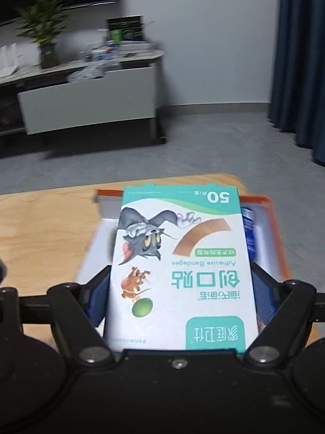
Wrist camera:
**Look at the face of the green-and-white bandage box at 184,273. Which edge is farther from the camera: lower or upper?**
upper

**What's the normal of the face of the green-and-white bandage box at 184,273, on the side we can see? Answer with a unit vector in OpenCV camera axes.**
[-0.04, -0.62, -0.79]

